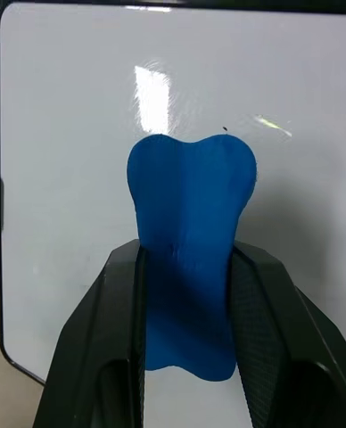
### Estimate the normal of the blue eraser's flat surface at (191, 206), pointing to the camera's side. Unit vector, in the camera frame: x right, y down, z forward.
(-0.19, 0.01, -0.98)

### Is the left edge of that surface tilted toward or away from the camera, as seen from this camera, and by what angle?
Away by 8 degrees.

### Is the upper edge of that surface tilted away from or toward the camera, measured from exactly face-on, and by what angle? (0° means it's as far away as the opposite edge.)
Away by 1 degree.

